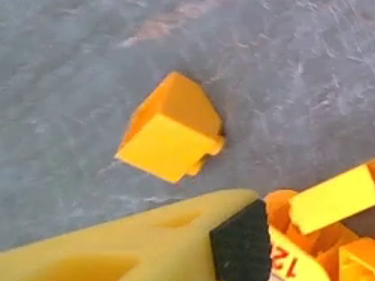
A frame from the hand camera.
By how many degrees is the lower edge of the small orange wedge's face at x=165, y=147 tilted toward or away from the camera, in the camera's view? Away from the camera by 42 deg
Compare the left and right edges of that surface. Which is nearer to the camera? The right edge
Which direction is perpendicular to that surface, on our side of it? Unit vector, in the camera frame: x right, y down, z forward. x=-0.20, y=0.65, z=-0.73
